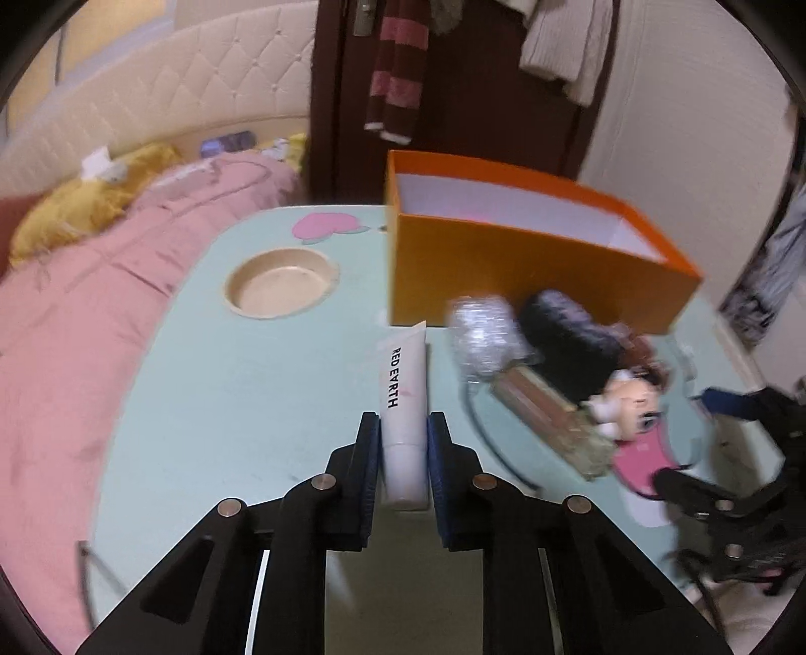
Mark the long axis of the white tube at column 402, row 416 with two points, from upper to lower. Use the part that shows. column 398, row 322 and column 407, row 510
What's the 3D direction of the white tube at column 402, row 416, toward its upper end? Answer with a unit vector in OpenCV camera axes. (-0.04, -0.67, 0.74)
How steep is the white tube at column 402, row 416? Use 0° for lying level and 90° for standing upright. 3°
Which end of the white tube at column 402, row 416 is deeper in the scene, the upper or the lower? upper
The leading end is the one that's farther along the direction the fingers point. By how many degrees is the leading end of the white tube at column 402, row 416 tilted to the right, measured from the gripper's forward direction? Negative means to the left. -2
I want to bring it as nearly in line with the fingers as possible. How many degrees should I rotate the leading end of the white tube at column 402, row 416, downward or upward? turn it 29° down
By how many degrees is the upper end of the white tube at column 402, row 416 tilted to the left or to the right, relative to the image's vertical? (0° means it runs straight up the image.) 3° left
